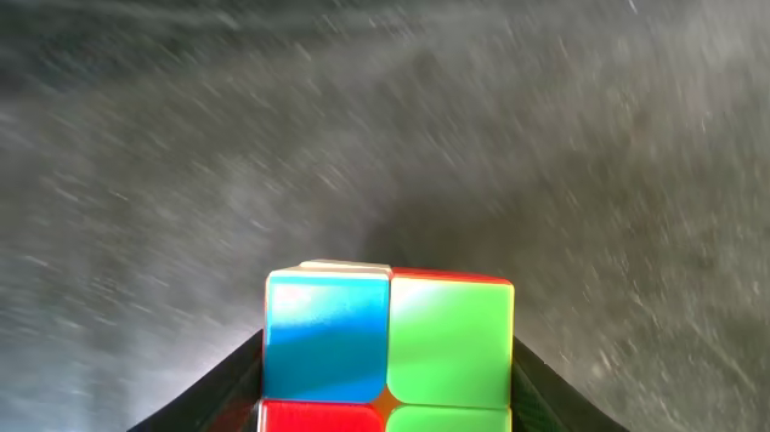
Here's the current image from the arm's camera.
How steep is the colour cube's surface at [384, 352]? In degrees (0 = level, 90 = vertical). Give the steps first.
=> Normal (right, down, forward): (0.01, -0.12, -0.99)
Up: (-0.03, -0.20, -0.98)
Result: 5 degrees
